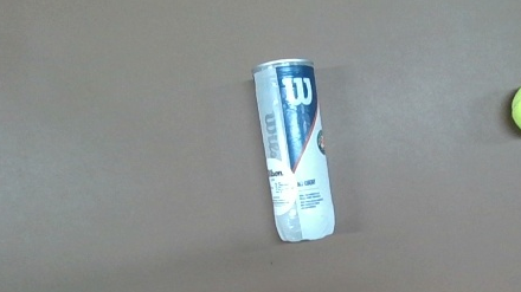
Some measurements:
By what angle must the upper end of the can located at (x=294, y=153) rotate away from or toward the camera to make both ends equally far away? turn it 1 deg toward the camera
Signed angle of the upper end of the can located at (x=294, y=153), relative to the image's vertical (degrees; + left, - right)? 7
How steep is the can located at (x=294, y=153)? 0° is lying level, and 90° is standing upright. 0 deg
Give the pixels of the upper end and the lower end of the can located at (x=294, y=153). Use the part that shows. (x=283, y=59) and (x=305, y=240)
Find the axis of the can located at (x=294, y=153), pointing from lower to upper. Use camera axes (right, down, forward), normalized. (-0.11, -0.99, 0.04)
